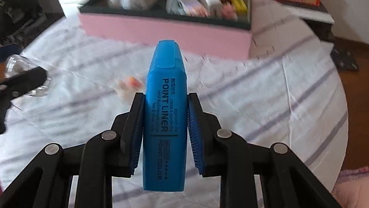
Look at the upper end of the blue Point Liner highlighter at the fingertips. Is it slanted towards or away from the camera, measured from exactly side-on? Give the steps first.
Ends: upper (170,40); lower (161,191)
Axis, lower to upper (right, down, forward): [0.01, -0.92, 0.38]
Result: Away from the camera

